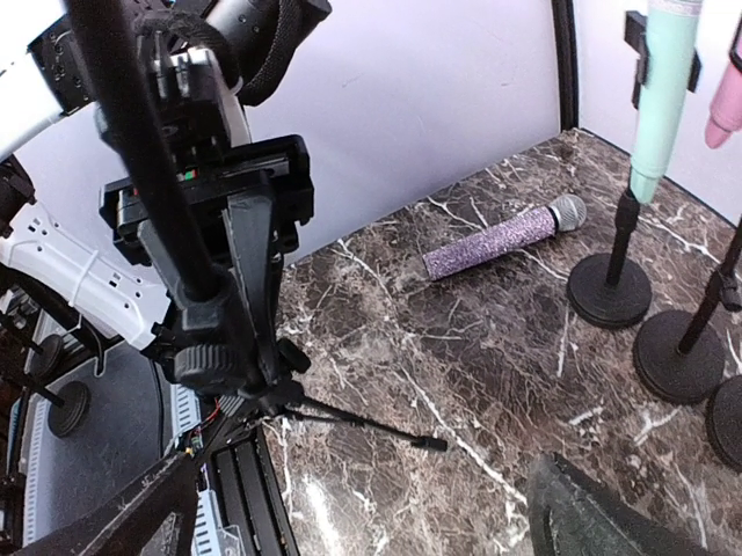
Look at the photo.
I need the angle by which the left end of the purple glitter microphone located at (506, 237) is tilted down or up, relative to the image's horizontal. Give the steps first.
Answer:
Ends: left (426, 269); right (585, 205)
Result: 22 degrees down
